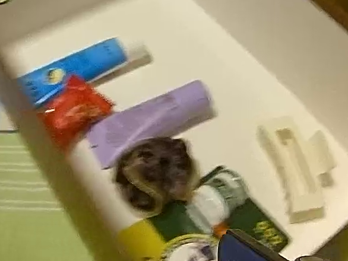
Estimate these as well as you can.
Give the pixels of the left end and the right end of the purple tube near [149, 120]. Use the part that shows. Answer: [90, 145] and [209, 94]
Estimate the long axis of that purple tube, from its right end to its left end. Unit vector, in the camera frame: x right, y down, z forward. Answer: (-0.91, 0.39, -0.15)
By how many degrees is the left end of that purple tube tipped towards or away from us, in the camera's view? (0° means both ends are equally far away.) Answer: 6° towards
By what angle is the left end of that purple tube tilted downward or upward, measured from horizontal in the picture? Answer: 23° down
